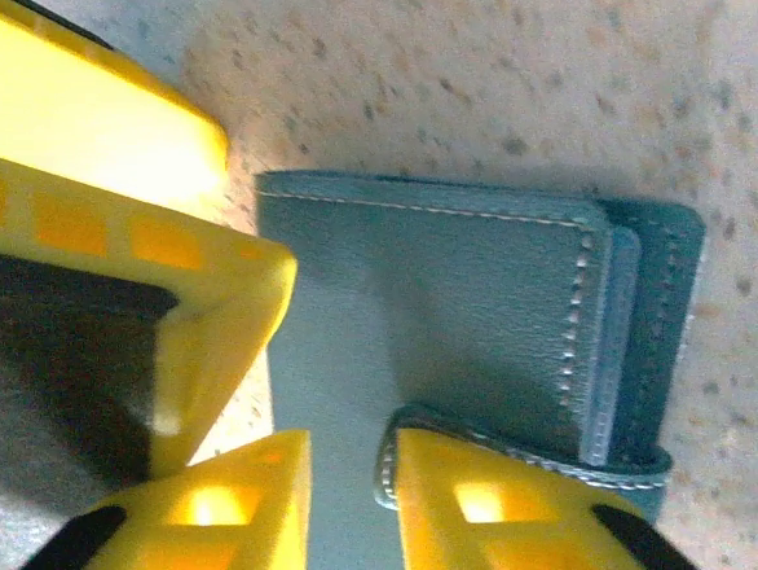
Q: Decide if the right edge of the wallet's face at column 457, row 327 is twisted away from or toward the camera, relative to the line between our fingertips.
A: toward the camera
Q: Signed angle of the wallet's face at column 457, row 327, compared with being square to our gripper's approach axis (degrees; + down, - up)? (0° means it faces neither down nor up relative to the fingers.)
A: -8
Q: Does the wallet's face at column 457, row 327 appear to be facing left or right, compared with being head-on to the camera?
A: left
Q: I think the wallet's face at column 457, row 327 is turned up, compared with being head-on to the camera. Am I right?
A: no
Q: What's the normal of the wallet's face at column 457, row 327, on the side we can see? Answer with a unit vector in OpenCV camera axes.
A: [-0.51, 0.29, -0.81]
